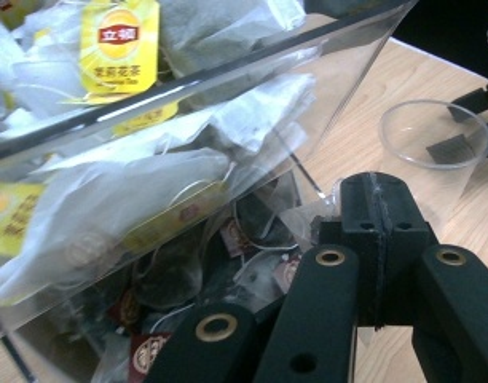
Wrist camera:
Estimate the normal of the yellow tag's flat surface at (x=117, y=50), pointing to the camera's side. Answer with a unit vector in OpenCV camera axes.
[-0.28, -0.18, -0.94]
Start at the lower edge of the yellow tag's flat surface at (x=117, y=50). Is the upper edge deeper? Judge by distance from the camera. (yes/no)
Yes.
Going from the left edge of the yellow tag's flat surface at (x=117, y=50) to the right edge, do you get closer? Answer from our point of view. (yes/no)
Yes.
